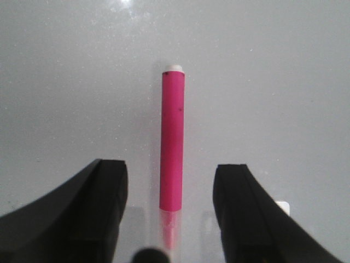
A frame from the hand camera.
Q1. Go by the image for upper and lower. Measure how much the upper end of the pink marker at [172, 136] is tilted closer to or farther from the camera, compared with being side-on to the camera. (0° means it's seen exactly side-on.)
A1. closer by 2 degrees

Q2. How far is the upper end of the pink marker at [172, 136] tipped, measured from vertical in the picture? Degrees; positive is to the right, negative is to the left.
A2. 1

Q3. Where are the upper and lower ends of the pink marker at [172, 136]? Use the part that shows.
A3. [173, 65] and [171, 211]

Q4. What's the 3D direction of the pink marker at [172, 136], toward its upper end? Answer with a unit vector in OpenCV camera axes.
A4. x=0.01, y=-1.00, z=-0.02

